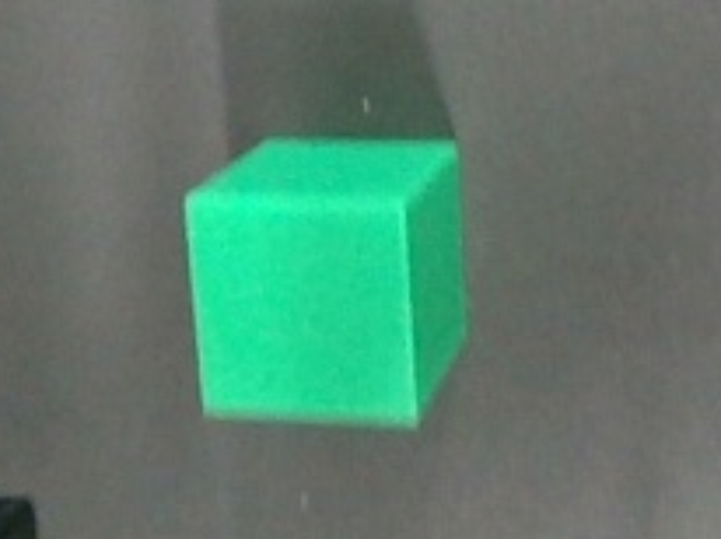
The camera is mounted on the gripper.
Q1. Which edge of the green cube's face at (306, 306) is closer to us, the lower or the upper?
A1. the upper edge

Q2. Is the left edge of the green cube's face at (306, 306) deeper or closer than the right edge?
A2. deeper

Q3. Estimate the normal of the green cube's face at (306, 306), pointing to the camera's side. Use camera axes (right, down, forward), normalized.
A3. [-0.25, 0.32, -0.91]

